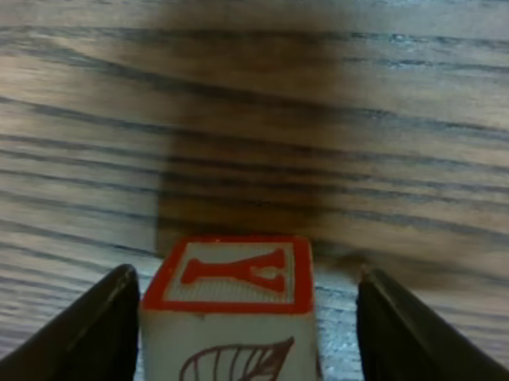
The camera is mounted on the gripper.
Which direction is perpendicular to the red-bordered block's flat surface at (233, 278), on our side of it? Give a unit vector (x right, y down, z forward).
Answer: (-0.03, -0.93, -0.36)
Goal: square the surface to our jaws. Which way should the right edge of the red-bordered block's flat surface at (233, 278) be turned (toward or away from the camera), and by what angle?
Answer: turn it 2° away from the camera
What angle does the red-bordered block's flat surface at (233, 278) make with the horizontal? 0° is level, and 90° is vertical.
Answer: 88°
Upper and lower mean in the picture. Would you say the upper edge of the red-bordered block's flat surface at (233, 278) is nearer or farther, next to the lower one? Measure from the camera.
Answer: farther
